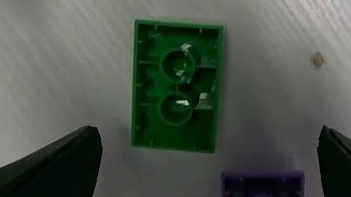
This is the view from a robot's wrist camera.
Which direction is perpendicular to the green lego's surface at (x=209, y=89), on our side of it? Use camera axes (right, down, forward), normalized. (-0.17, 0.11, -0.98)
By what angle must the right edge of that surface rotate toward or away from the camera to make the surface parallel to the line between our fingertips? turn it 3 degrees away from the camera
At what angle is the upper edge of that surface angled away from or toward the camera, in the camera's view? 5 degrees toward
